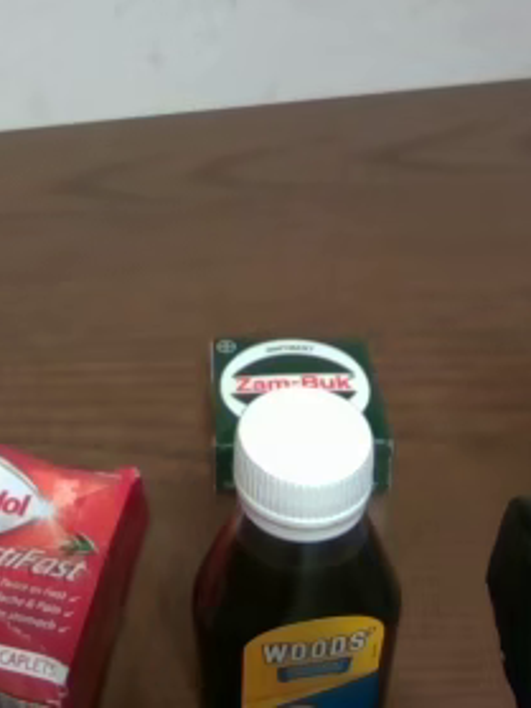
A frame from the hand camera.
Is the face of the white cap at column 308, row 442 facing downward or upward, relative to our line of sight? Up
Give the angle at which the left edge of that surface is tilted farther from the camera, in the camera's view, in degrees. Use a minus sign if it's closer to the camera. -6
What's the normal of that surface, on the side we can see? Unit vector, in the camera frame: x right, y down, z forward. x=0.04, y=-0.73, z=-0.68
